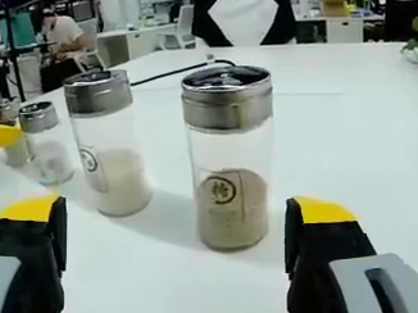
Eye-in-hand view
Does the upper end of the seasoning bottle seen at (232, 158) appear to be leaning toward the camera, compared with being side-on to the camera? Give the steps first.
Ends: upper (231, 67); lower (229, 249)
Axis, lower to upper (right, down, forward): (-0.04, -0.87, -0.48)
Result: yes
